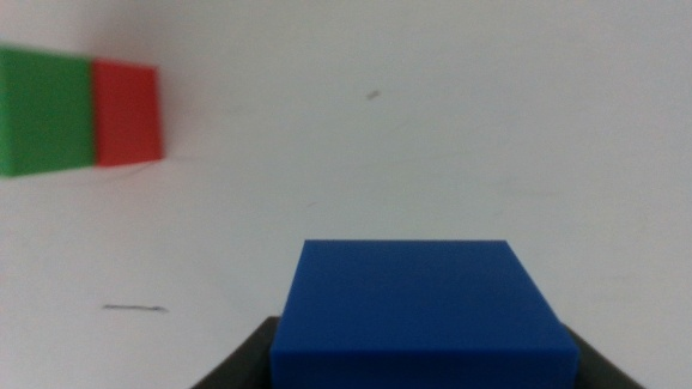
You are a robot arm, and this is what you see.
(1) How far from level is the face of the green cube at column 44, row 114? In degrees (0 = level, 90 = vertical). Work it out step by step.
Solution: Normal (right, down, forward): [0.96, 0.06, -0.27]
Up: [-0.16, 0.12, -0.98]
Result: 84 degrees
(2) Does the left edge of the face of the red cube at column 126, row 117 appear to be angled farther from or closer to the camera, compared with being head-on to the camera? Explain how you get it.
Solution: Normal (right, down, forward): [0.97, 0.05, -0.22]
Result: Closer to the camera
